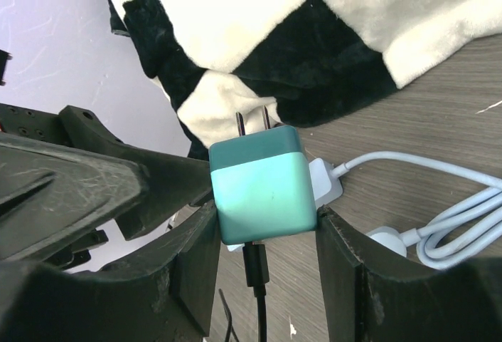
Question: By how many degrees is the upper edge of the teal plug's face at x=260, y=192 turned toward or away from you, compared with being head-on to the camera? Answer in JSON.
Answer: {"direction": "away", "degrees": 4}

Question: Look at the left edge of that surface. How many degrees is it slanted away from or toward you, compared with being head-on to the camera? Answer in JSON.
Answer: {"direction": "away", "degrees": 14}

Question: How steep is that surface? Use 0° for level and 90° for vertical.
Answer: 33 degrees

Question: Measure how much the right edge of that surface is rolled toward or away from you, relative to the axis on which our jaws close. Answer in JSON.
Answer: {"direction": "toward", "degrees": 11}

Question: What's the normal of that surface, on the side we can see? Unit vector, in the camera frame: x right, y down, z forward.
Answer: (-0.27, -0.14, -0.95)

